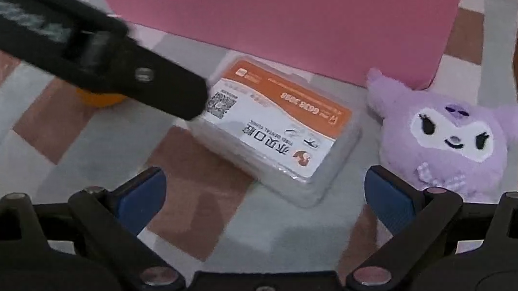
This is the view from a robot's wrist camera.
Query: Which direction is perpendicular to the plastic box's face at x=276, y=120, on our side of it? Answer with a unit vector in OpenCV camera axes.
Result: [-0.11, -0.50, -0.86]
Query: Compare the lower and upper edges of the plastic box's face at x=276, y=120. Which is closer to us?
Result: lower
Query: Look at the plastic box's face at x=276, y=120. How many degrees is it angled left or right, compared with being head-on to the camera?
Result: 5° left
